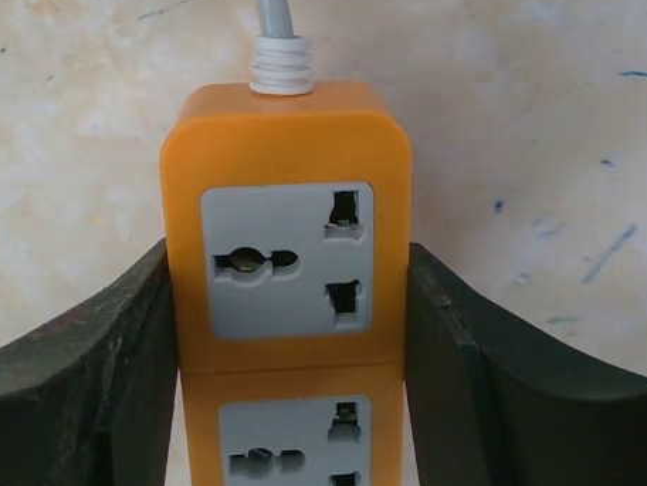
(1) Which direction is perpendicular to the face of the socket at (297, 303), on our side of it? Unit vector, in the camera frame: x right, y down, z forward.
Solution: (0.08, 0.37, -0.92)
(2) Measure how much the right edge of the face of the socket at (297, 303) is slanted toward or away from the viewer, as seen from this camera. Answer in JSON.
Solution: {"direction": "away", "degrees": 3}
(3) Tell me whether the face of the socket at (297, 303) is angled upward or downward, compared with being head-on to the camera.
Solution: down
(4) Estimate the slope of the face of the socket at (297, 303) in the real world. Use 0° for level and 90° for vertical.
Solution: 7°
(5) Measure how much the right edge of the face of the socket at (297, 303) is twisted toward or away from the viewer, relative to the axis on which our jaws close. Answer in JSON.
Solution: {"direction": "away", "degrees": 4}
